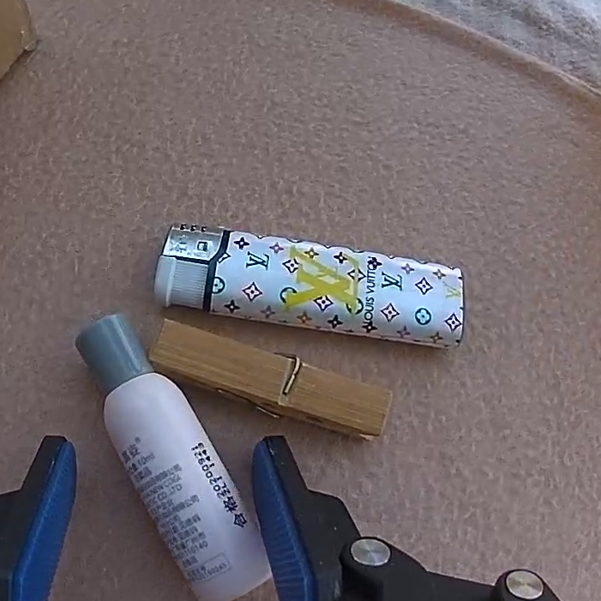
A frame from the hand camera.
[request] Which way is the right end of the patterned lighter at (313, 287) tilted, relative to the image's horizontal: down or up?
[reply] down
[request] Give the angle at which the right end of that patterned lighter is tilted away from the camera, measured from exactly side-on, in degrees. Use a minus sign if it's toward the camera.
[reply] 5
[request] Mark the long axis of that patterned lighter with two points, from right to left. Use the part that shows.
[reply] (466, 317) and (157, 260)
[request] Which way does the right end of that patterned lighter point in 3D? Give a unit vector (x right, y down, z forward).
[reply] (0.98, 0.18, 0.06)
